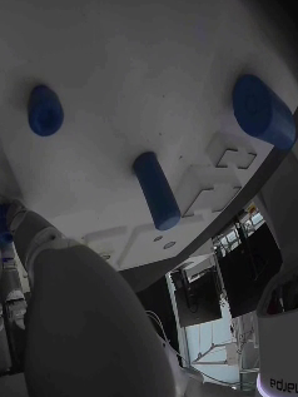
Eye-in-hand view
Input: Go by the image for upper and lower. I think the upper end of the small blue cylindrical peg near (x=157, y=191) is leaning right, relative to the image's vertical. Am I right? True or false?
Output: False.
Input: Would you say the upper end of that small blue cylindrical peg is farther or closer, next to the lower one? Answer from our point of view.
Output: Farther.
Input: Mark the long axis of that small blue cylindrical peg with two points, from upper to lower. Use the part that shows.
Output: (x=141, y=154) and (x=170, y=228)
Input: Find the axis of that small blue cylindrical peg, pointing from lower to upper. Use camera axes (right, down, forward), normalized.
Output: [-0.36, -0.83, 0.43]
